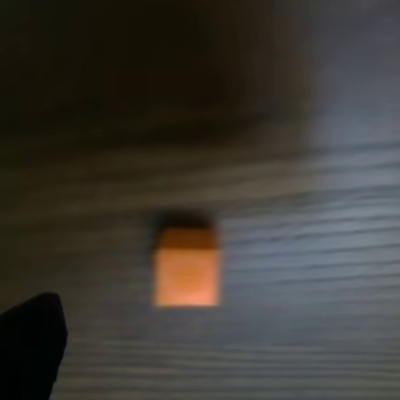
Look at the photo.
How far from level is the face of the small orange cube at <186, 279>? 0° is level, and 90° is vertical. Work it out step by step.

Normal (right, down, forward): x=-0.05, y=0.19, z=-0.98
Up: x=-0.04, y=0.28, z=-0.96
Result: 5 degrees.

